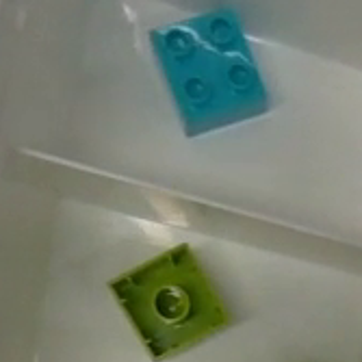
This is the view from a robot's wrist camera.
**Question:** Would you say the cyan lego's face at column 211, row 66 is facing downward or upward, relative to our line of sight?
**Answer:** Upward.

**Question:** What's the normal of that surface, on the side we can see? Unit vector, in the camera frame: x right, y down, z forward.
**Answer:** [-0.04, -0.19, -0.98]

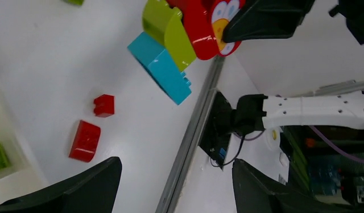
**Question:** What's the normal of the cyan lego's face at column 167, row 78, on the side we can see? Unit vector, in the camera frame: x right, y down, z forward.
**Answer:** [0.54, 0.54, -0.65]

